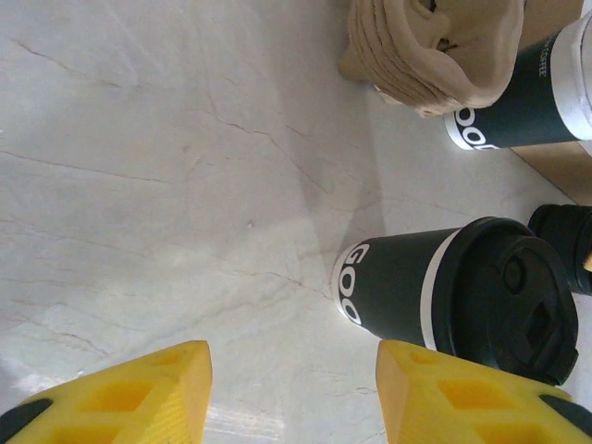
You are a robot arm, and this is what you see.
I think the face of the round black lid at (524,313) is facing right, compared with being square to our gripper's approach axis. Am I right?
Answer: Yes.
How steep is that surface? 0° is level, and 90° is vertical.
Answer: 3 degrees.
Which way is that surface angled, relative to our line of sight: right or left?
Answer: Right.
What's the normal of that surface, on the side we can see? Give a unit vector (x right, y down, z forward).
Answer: x=0.46, y=-0.06, z=-0.88
